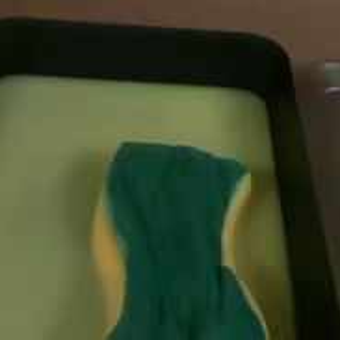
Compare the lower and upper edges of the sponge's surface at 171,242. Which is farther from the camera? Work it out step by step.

Normal (right, down, forward): x=0.06, y=-0.68, z=-0.73
Result: The upper edge.

